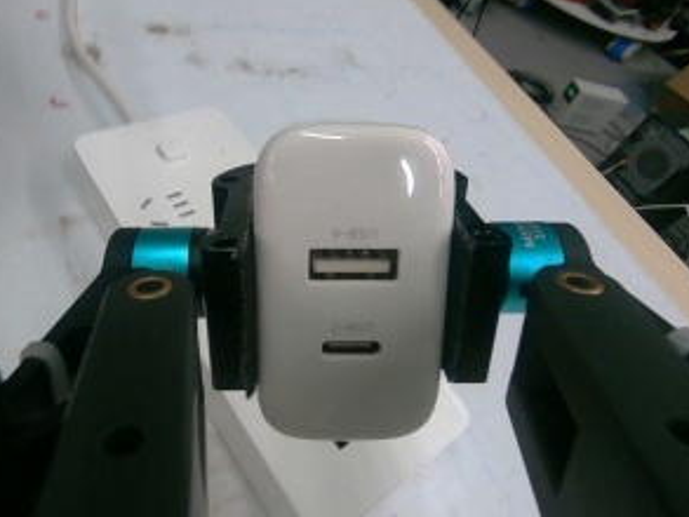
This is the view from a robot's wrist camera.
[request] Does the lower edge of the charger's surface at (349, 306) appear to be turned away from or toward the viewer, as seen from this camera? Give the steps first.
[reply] Normal (right, down, forward): [0.09, 0.33, -0.94]
Result: Away from the viewer
